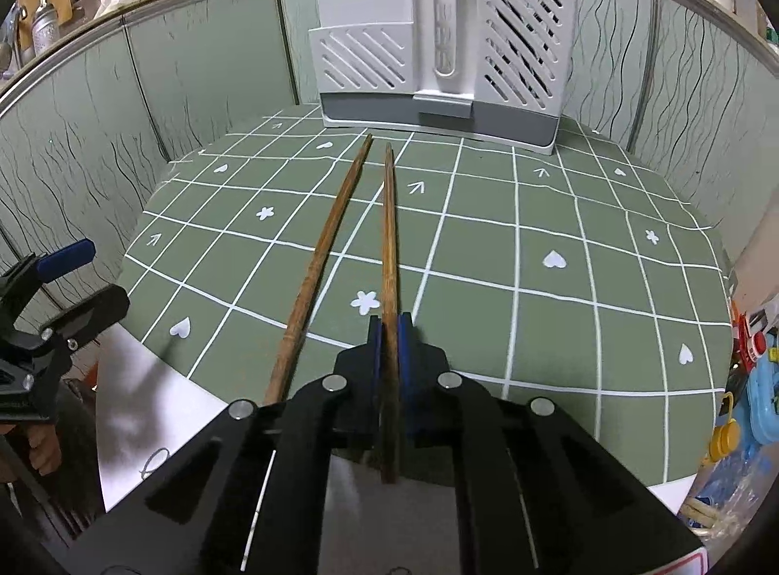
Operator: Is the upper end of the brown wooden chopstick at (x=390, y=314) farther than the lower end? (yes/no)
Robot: Yes.
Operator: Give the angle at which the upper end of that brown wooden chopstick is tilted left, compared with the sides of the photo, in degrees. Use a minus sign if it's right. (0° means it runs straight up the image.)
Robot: 0
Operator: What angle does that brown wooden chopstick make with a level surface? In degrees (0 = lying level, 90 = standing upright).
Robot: 1 degree.
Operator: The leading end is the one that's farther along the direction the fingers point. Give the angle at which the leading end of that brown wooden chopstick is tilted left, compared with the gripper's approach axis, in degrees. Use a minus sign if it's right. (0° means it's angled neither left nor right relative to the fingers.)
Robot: 0
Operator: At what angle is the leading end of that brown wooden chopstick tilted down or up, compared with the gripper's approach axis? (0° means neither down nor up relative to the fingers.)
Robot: 31 degrees up.
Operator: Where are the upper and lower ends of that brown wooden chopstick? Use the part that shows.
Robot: (x=388, y=143) and (x=391, y=482)
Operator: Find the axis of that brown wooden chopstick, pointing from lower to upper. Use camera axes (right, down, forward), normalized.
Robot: (-0.01, -0.80, 0.60)
